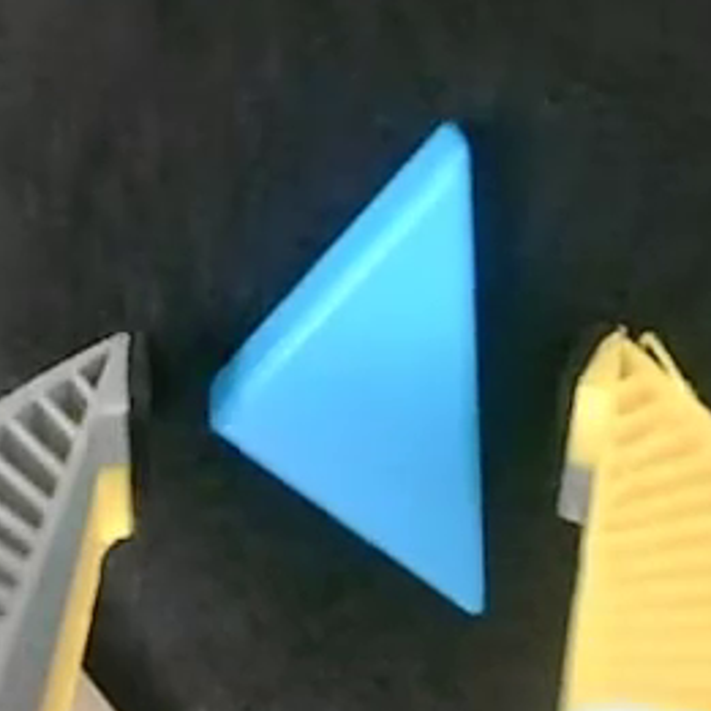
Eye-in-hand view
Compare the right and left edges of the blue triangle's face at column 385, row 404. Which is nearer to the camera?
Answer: Left
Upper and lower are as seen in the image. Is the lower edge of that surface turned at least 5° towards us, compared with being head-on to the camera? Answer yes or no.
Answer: No
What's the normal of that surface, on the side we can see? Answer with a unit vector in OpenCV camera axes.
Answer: x=0.10, y=0.44, z=-0.89
